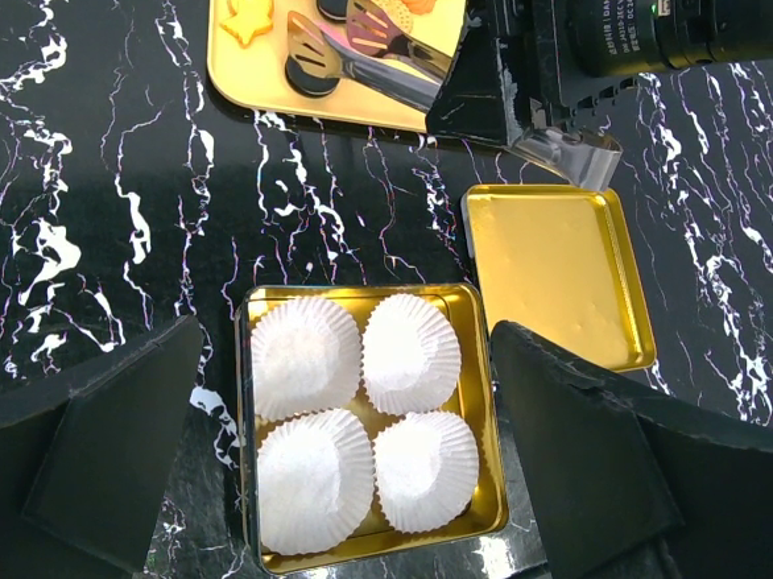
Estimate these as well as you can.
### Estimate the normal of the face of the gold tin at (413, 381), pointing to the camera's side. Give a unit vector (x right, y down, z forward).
x=0.36, y=-0.21, z=-0.91

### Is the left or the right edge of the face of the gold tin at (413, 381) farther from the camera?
Right.

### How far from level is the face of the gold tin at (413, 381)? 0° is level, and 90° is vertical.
1 degree.

